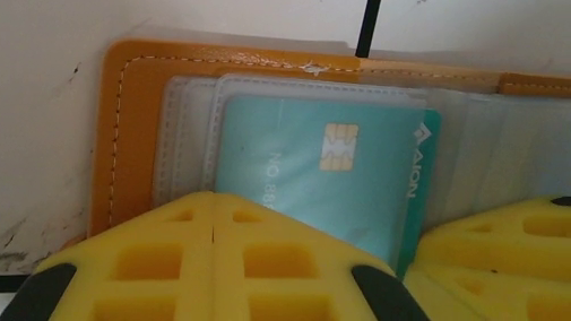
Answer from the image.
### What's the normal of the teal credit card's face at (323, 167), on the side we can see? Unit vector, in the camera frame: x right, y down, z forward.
[0.41, 0.35, -0.85]

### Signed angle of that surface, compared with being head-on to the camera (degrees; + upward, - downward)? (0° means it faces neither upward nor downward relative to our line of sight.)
-24

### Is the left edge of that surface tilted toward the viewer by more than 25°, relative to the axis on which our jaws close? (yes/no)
No

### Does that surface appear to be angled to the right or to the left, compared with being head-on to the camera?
Right

